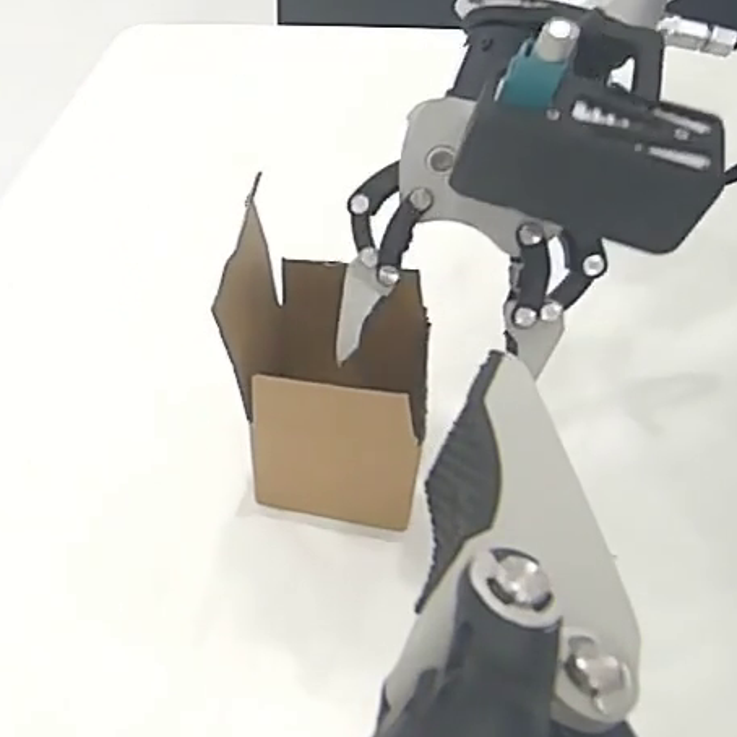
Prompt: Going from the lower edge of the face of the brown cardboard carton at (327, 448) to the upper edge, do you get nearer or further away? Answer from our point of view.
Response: Nearer

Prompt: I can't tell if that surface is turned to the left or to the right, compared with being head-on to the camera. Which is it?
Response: Left

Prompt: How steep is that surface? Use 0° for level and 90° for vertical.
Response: 87°

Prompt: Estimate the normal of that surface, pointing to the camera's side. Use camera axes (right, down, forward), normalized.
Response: x=-0.09, y=0.75, z=-0.66

